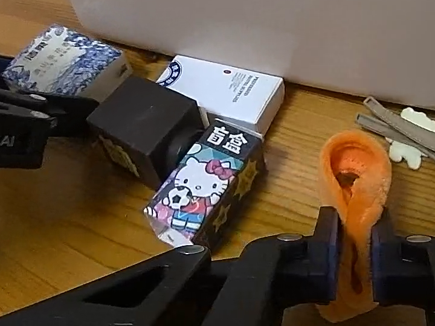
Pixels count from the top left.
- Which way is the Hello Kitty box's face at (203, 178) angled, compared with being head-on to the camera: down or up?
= Up.
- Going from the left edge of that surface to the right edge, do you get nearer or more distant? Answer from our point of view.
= Nearer.
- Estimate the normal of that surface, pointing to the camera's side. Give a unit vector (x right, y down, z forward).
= x=-0.20, y=-0.57, z=-0.80
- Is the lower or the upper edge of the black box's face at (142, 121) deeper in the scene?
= Upper.
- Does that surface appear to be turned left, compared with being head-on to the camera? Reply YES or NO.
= YES
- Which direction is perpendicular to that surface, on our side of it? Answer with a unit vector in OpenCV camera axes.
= x=-0.22, y=-0.57, z=-0.79
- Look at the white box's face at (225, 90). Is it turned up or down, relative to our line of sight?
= Up.
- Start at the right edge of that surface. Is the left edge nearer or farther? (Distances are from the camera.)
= Farther.
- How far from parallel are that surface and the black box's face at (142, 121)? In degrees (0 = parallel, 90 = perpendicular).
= 1 degree.
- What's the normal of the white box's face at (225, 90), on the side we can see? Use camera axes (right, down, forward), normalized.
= x=-0.21, y=-0.59, z=-0.78
